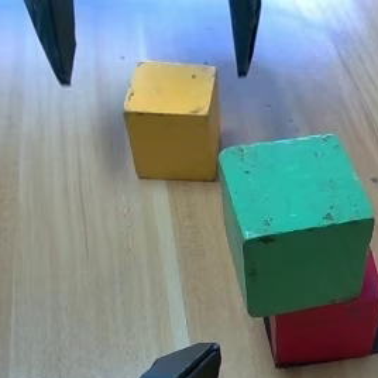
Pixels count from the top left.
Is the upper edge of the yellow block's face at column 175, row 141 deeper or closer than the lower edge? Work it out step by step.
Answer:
Normal (right, down, forward): x=-0.14, y=0.66, z=-0.74
Result: closer
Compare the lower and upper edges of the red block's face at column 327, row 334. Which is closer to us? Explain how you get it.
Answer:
Normal (right, down, forward): x=0.03, y=0.63, z=-0.78
Result: upper
